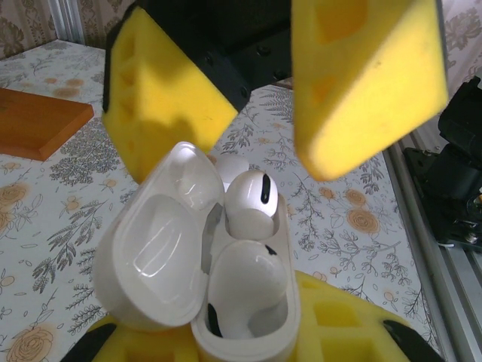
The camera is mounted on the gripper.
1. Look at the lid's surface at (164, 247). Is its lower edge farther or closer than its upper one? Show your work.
Normal (right, down, forward): (0.75, -0.57, -0.34)
Result: closer
